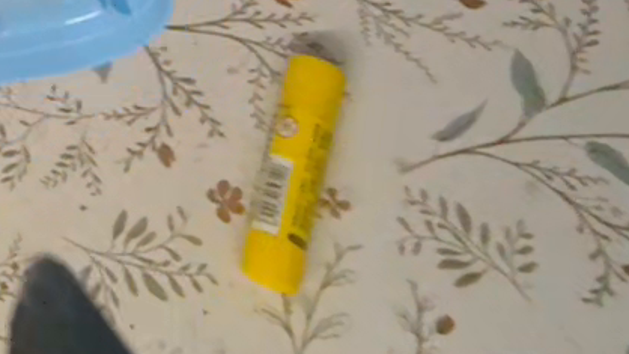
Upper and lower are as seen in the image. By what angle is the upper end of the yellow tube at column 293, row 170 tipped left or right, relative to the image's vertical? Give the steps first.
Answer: Ends: upper column 320, row 57; lower column 264, row 287
Result: right by 14°
